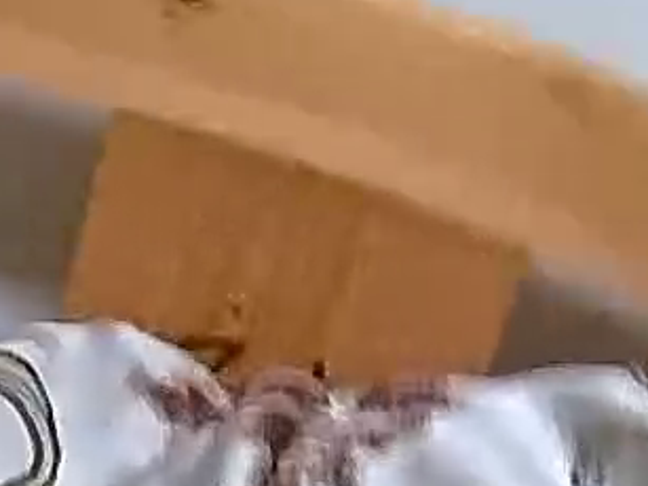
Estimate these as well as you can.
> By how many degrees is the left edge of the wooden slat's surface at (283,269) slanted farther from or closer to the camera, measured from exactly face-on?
2 deg closer
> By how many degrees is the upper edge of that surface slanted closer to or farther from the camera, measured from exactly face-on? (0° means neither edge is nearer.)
7 deg closer
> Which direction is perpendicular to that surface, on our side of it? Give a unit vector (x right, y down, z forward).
(0.07, 0.10, -0.99)
